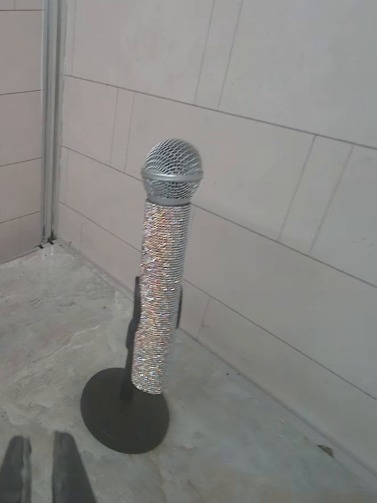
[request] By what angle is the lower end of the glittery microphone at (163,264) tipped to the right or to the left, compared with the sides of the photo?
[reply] To the left by 7°.
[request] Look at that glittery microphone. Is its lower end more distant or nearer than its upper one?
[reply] More distant.
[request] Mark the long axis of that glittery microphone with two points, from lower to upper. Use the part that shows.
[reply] (147,393) and (177,139)
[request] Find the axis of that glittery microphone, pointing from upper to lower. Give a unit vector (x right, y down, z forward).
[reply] x=-0.14, y=0.91, z=0.39
